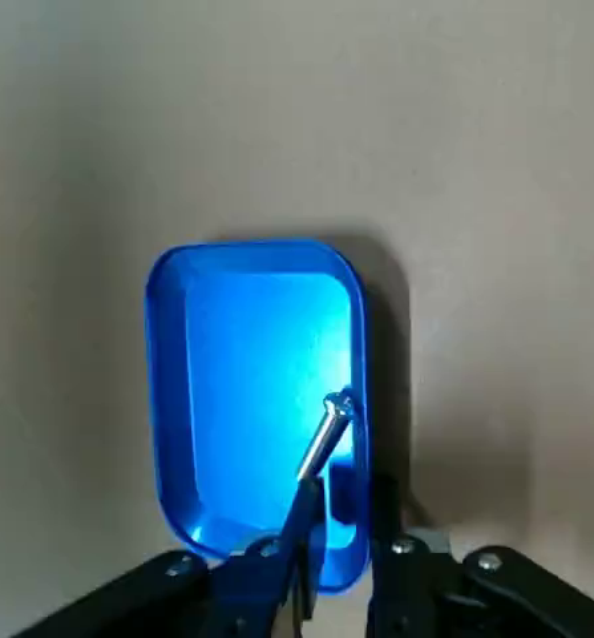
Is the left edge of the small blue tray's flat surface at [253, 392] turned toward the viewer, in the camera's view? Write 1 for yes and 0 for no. 0
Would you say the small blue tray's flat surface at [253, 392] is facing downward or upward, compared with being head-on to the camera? Down.
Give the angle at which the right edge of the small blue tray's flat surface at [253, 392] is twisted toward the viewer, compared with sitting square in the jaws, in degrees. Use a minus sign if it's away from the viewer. 24
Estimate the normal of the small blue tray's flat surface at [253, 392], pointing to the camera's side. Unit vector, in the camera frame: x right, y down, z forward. (-0.54, 0.10, -0.83)
